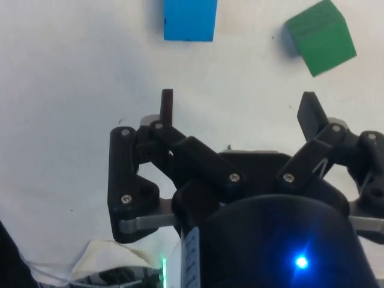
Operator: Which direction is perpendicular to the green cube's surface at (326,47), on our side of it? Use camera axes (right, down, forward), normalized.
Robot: [-0.05, 0.64, -0.76]
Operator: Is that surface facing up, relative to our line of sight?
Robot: Nope
